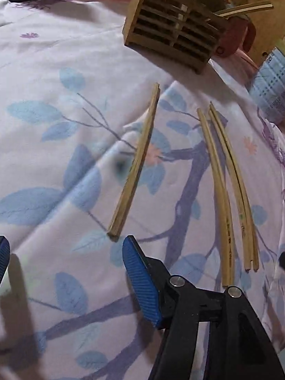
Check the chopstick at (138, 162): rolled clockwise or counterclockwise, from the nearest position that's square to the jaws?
CW
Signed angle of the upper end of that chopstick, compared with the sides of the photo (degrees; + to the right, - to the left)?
17
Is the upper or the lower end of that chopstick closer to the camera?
lower
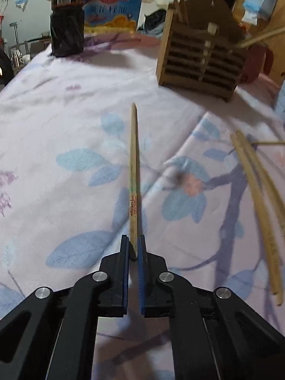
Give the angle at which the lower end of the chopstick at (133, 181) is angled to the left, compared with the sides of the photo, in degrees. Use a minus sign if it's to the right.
0
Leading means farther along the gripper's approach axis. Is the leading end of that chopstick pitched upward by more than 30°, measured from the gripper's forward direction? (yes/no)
yes
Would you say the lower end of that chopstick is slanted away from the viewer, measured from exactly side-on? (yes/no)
no
